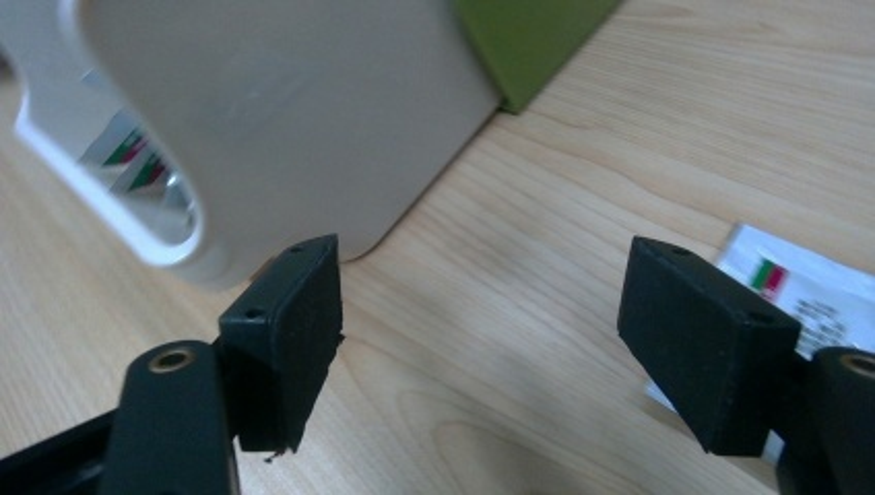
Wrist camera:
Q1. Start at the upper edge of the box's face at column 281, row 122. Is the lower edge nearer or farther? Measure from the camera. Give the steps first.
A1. Normal (right, down, forward): x=0.78, y=0.43, z=-0.45
Result: farther

